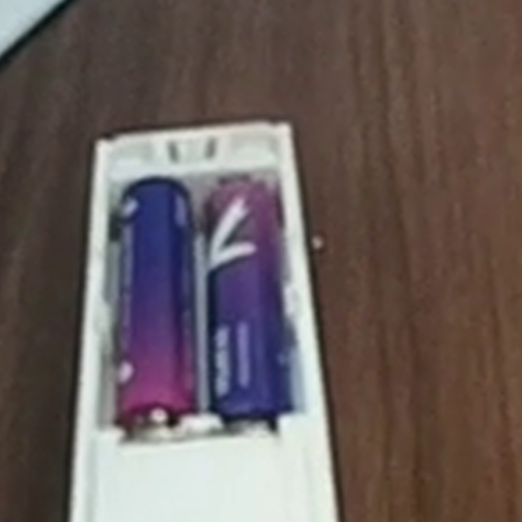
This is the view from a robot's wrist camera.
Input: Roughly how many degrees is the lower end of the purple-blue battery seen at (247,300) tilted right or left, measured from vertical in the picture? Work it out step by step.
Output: Ends: lower (251,421); upper (242,179)
Result: Right by 2°.
